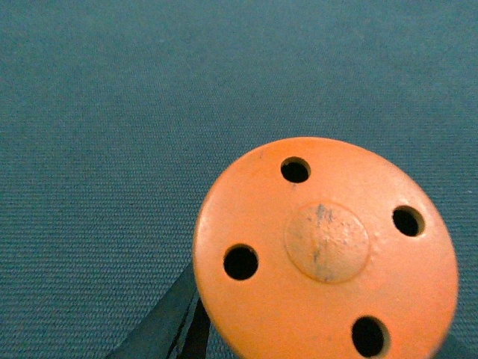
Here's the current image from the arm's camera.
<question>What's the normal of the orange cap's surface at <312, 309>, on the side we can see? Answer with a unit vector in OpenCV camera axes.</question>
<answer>[-0.02, -0.31, -0.95]</answer>
